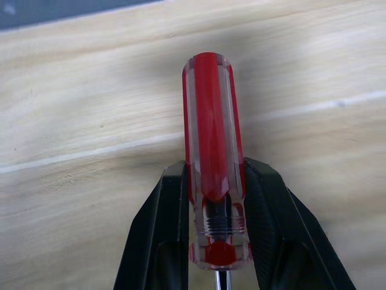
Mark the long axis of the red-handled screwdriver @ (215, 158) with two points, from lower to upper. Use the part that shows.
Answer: (224, 269) and (206, 52)
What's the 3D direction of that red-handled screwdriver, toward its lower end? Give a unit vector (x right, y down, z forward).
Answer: [0.06, 0.97, -0.24]
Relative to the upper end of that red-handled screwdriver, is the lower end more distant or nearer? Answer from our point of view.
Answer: Nearer
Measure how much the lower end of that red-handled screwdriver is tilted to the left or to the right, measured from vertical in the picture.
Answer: To the right by 5 degrees
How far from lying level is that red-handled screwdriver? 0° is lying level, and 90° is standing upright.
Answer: 5 degrees
